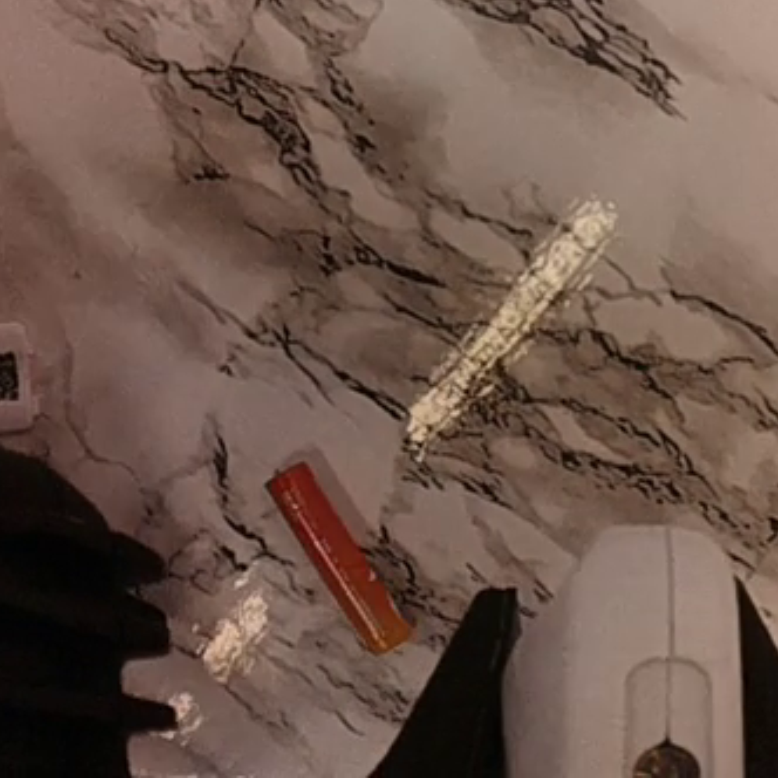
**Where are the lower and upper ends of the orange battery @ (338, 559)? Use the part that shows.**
(397, 646) and (283, 470)

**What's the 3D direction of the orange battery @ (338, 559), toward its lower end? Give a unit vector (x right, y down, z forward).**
[0.51, 0.86, -0.05]

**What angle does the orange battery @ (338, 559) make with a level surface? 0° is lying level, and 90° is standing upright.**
1°

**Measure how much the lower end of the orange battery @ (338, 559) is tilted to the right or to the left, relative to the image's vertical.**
right by 33°

